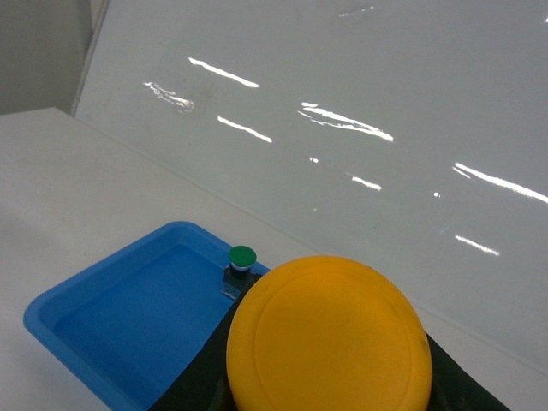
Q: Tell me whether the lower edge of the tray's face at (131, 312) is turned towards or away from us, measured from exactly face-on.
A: Towards us
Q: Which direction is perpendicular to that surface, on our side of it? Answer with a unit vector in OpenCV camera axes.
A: [0.20, -0.82, -0.54]
